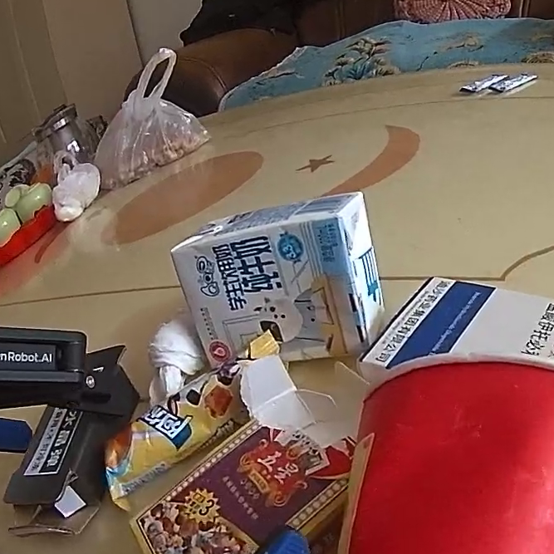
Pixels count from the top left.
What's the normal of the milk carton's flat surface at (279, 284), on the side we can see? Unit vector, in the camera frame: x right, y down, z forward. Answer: (-0.35, 0.38, -0.86)
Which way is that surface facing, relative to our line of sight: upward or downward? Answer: Down
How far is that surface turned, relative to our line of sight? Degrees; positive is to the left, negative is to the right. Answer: 22
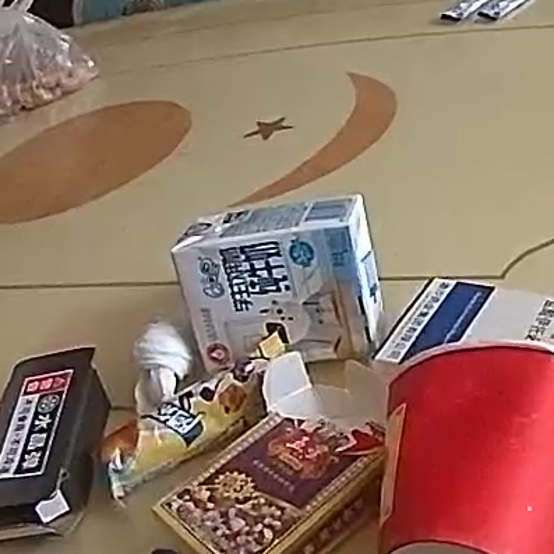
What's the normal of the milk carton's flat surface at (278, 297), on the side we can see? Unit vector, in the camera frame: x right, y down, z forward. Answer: (-0.19, 0.39, -0.90)
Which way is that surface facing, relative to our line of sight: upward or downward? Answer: Down
